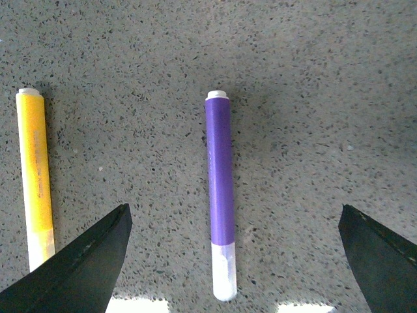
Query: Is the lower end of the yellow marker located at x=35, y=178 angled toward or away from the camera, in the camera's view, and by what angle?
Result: 1 deg away
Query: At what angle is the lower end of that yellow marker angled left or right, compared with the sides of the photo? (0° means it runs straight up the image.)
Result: 5 deg right
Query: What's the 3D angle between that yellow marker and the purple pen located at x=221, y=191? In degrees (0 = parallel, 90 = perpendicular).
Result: 3 deg
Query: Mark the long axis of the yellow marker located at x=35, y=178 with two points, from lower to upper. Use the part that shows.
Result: x=43, y=268 and x=27, y=88
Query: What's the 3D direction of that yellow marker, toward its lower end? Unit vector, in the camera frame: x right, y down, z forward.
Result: x=0.09, y=1.00, z=-0.01
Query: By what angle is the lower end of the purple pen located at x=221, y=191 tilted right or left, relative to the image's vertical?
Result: 2 deg right
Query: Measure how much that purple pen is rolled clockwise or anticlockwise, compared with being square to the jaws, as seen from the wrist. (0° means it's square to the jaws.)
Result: 4 deg anticlockwise
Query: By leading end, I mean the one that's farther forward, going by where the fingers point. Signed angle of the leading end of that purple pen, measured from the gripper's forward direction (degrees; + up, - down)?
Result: 59
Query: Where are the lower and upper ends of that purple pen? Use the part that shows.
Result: x=225, y=300 and x=217, y=90
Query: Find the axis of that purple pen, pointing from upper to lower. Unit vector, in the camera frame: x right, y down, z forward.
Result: x=0.04, y=1.00, z=-0.02
